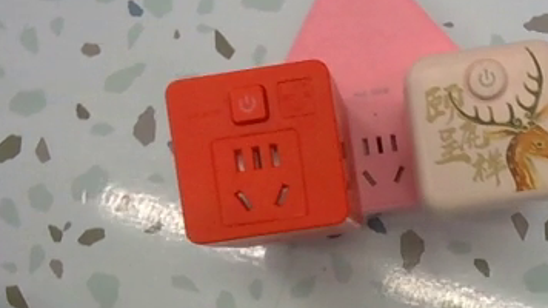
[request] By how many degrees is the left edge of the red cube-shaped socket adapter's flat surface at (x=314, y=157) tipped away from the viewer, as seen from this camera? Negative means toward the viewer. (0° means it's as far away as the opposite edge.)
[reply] 11
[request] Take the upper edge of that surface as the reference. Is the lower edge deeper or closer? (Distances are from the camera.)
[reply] closer
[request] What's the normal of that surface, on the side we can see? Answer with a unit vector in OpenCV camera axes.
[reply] x=-0.25, y=-0.17, z=-0.95
